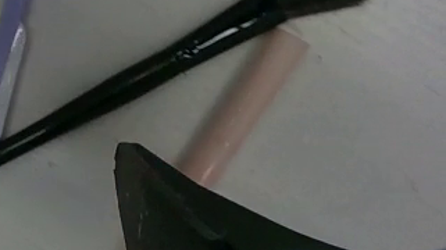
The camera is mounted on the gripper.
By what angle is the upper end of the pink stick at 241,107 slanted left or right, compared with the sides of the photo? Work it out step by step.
Ends: upper 292,30; lower 193,180
Result: Right by 34°
